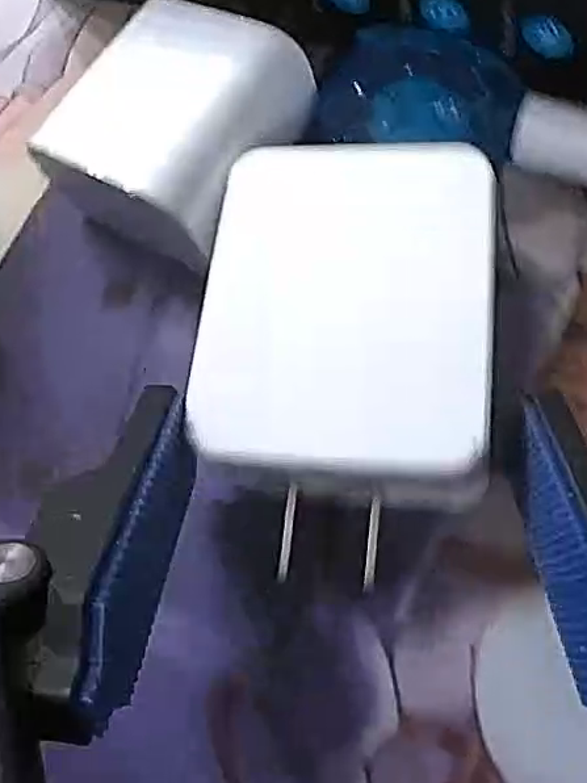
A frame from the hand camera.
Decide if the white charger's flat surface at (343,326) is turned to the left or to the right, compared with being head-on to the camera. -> left
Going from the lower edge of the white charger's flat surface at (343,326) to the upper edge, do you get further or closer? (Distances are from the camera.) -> further
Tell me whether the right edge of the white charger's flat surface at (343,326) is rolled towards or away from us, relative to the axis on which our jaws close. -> towards
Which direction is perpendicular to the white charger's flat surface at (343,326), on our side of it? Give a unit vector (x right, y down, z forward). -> (-0.21, -0.37, -0.90)
